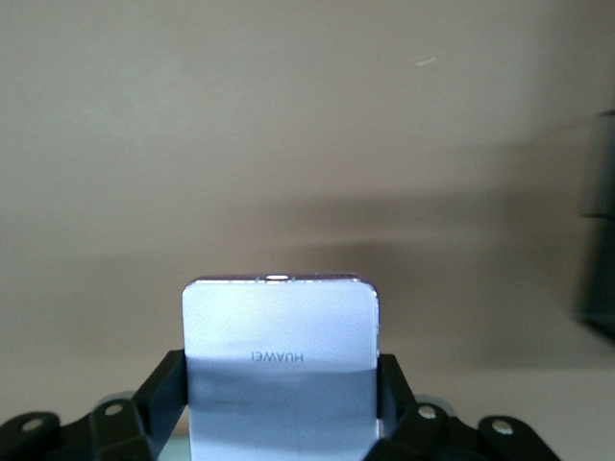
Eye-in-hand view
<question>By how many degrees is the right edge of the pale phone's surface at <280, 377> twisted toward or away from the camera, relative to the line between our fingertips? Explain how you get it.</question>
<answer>Normal (right, down, forward): (-0.06, 0.00, -1.00)
Line between the fingertips: (1.00, -0.01, 0.00)
Result: toward by 4°</answer>
